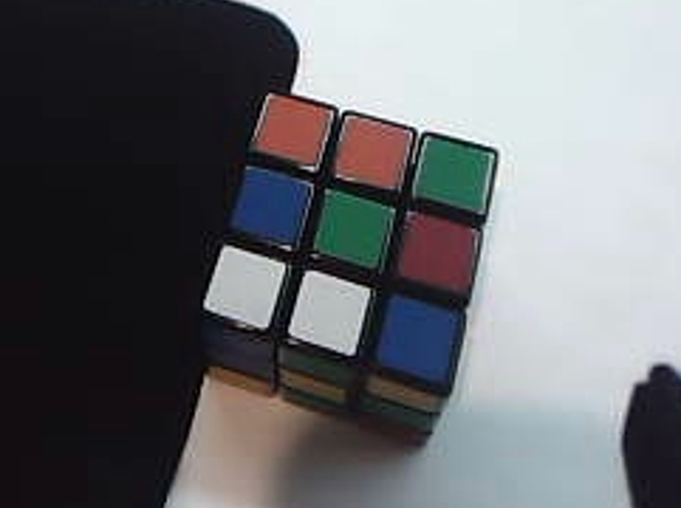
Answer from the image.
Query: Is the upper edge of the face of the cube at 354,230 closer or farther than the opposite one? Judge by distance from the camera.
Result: Farther.
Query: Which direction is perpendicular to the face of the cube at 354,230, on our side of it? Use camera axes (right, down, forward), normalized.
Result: (0.05, -0.32, -0.95)
